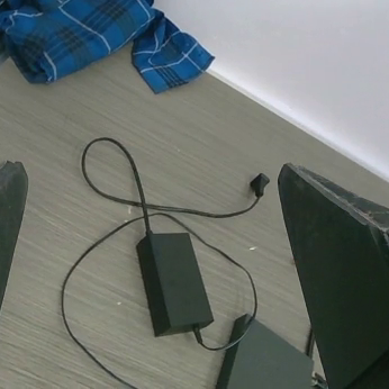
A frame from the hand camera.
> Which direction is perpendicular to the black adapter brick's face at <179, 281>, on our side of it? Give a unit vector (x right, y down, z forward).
[0.49, -0.50, -0.71]
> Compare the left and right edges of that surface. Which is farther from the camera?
Right
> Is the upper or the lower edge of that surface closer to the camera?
Lower
